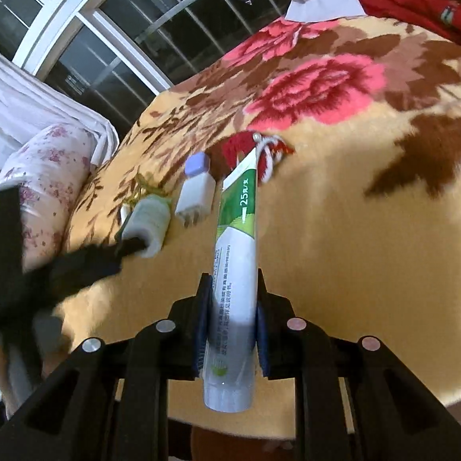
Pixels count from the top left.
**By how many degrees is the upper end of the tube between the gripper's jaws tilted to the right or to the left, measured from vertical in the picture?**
Right by 4°

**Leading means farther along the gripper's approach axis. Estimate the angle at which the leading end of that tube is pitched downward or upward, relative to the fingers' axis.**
Up by 47°

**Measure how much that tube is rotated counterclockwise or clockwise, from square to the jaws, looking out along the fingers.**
CW by 5°

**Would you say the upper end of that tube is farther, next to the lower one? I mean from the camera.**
Yes

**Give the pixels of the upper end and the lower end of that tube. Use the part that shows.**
<243, 148> and <225, 412>

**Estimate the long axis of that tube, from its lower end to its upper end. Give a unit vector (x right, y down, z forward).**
[0.07, -0.90, 0.43]

